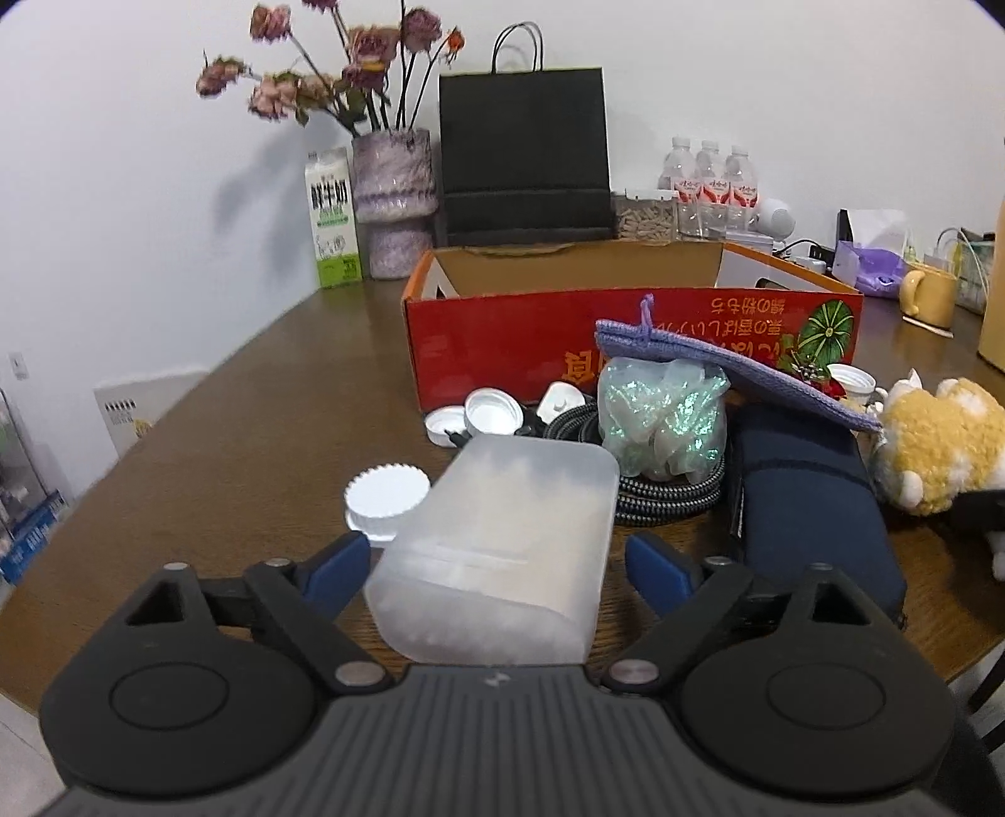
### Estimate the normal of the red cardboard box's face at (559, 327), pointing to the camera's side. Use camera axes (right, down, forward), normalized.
x=0.05, y=0.49, z=-0.87

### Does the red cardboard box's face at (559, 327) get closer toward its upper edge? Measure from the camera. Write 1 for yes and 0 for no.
1

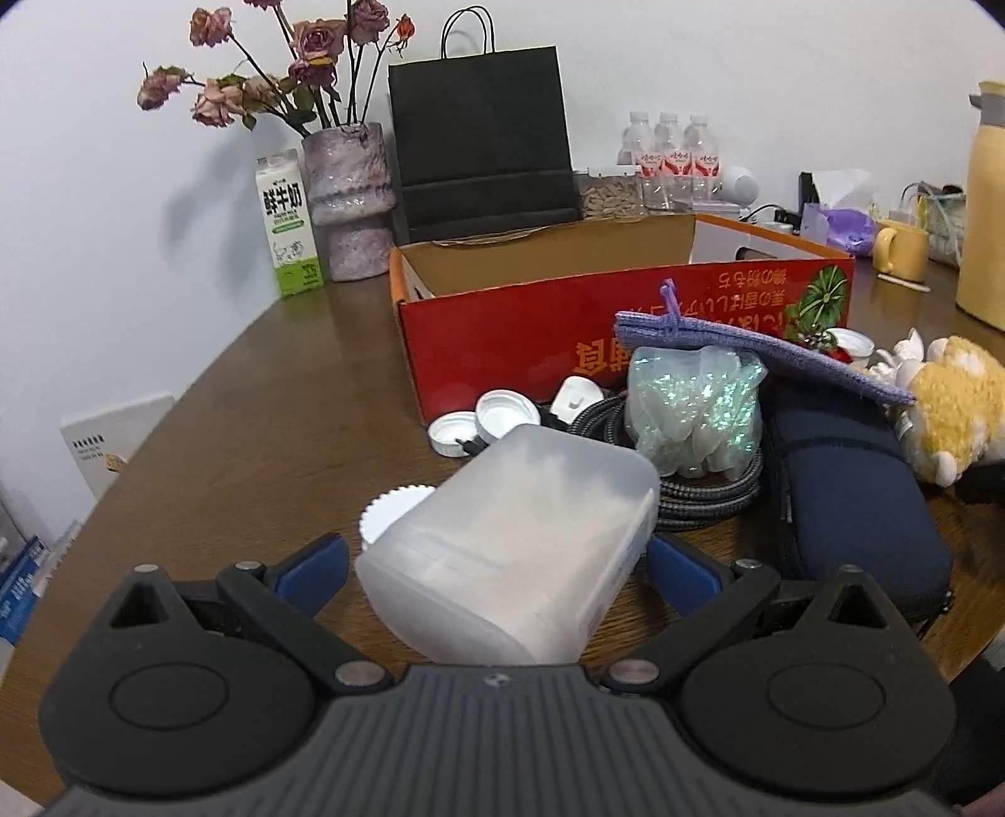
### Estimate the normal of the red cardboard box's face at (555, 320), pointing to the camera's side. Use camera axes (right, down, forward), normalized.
x=0.17, y=0.49, z=-0.85

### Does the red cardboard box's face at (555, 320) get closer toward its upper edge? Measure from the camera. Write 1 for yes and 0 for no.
1

